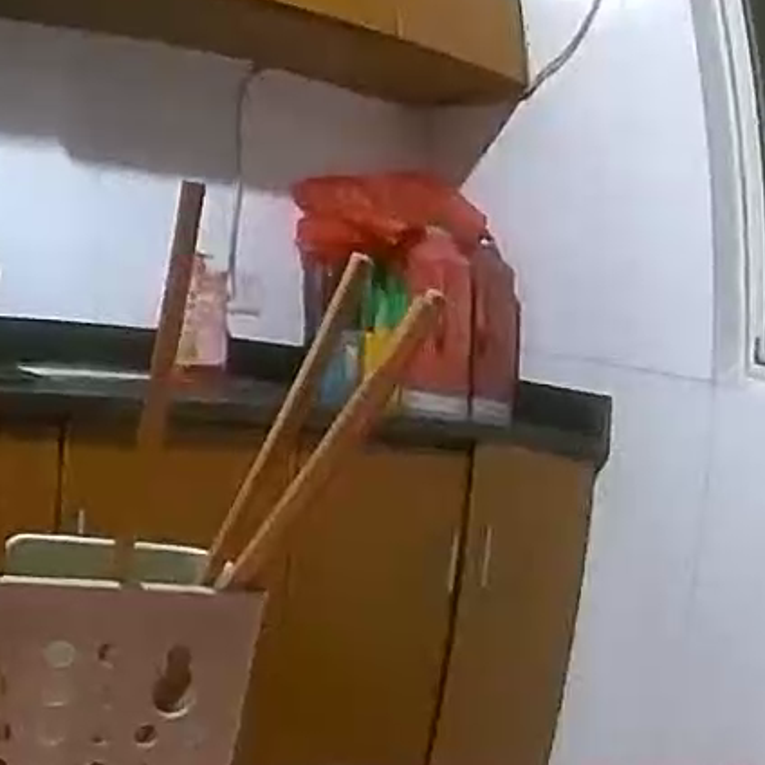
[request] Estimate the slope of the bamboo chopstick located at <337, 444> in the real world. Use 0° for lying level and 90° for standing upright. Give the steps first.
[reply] Ends: upper <438, 294>; lower <226, 592>
Axis, lower to upper (right, down, forward): (0.61, -0.79, -0.07)
Up: (0.12, -0.99, 0.01)
Result: 59°
